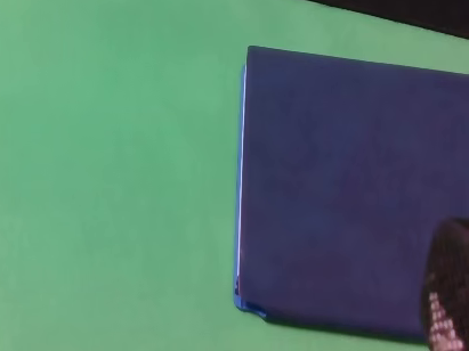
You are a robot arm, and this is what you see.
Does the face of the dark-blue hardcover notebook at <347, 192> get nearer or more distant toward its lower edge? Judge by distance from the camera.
Nearer
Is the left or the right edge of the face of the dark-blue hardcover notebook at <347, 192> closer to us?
Left
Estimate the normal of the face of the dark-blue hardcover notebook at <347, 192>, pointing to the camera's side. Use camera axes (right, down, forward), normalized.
[0.18, -0.40, -0.90]
